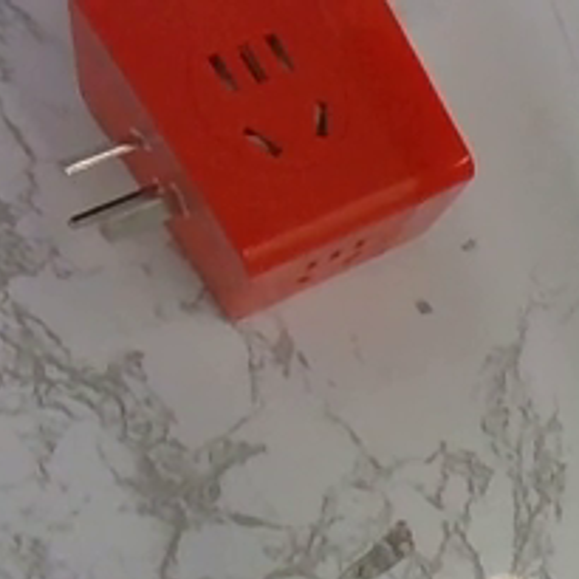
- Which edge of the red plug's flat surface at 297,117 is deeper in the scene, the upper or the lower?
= Upper.
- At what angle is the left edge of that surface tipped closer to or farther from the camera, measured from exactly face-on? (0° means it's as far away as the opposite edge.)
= Closer by 8°.
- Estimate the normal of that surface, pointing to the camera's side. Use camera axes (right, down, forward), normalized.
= x=0.12, y=-0.19, z=-0.98
